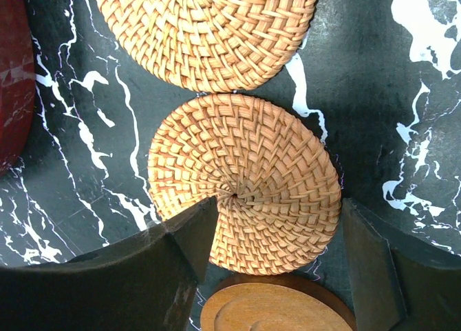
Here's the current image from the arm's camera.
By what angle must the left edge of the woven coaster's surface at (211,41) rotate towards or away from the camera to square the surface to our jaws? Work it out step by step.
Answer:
Normal (right, down, forward): x=-0.38, y=0.42, z=-0.82
Line between the fingertips: x=0.98, y=-0.01, z=-0.19
Result: Turn it 13° towards the camera
